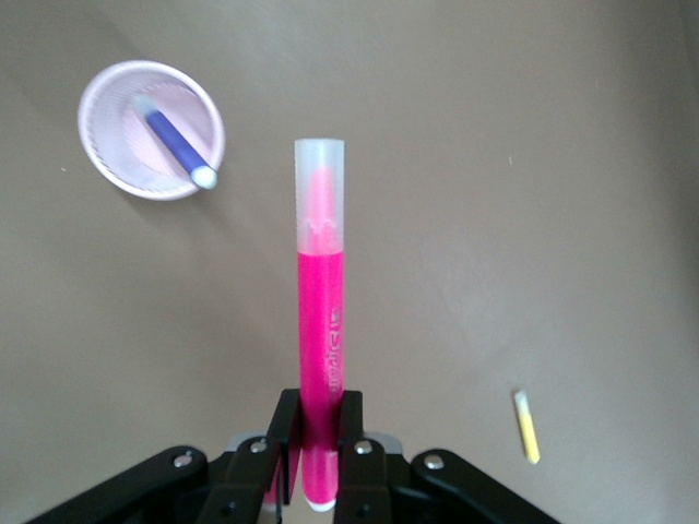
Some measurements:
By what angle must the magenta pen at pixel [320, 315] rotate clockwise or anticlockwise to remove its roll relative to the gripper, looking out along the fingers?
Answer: turn it anticlockwise by 1 degree
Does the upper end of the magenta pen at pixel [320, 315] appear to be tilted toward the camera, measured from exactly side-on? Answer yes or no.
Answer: yes
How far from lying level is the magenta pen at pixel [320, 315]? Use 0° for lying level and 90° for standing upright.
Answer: 4 degrees
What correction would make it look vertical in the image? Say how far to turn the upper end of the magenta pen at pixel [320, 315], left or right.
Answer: 0 degrees
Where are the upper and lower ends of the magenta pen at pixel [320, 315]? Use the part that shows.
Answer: [319, 139] and [321, 510]
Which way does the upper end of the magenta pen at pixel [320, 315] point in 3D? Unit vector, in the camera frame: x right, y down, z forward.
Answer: x=0.01, y=-0.97, z=-0.24
